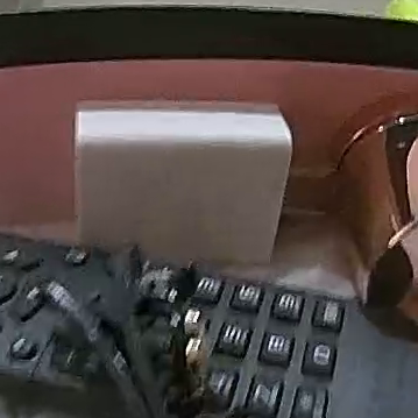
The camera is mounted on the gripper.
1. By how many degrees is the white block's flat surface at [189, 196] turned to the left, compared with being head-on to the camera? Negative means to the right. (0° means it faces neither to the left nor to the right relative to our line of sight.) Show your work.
Normal (right, down, forward): [0.14, 0.51, -0.85]
Result: -8
